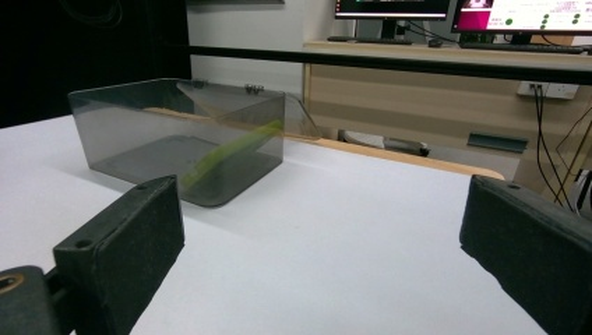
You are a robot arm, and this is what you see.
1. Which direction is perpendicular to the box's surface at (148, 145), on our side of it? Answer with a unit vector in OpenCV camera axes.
[-0.43, 0.37, -0.83]
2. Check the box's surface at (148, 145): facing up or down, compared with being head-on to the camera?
Down
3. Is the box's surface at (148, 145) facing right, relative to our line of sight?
No
